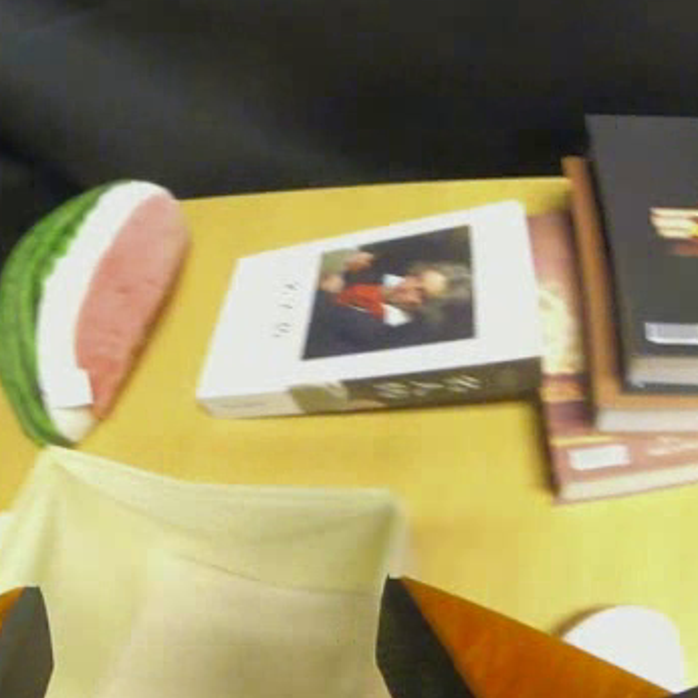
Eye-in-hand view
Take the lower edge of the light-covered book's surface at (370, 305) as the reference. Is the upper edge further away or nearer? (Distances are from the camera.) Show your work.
Normal (right, down, forward): (-0.34, -0.62, -0.71)
Result: Further away
